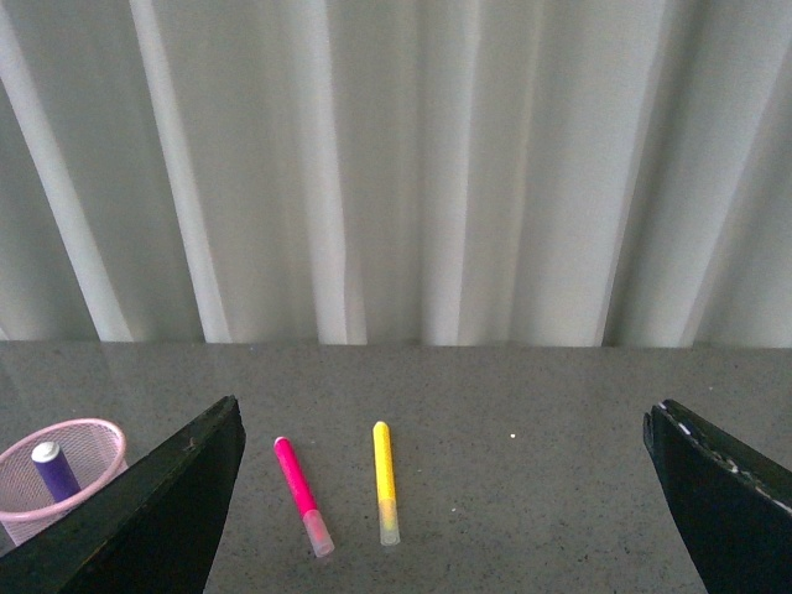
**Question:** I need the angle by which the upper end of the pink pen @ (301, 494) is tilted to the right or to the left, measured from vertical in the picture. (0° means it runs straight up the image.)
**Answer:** 22° left

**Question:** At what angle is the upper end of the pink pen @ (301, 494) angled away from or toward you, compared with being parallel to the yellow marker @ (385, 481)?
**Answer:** 6° away

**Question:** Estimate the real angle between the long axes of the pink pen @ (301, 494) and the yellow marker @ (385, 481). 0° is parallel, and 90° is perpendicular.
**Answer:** 22°

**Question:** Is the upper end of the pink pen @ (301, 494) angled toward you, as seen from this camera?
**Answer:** no

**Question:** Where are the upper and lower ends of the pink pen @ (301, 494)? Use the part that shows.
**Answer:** (278, 437) and (326, 554)

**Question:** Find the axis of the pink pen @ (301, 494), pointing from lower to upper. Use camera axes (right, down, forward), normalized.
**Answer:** (-0.45, -0.47, 0.76)

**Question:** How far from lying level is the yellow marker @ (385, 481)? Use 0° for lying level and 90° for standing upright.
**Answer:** 8°

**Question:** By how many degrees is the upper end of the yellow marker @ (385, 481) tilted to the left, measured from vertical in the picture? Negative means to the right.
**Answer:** 5

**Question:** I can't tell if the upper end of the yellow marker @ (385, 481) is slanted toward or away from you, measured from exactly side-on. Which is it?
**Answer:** away

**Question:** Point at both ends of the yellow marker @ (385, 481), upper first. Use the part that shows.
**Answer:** (380, 421) and (390, 545)

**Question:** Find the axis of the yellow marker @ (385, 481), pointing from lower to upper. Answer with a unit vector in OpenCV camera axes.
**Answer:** (-0.09, -0.60, 0.80)

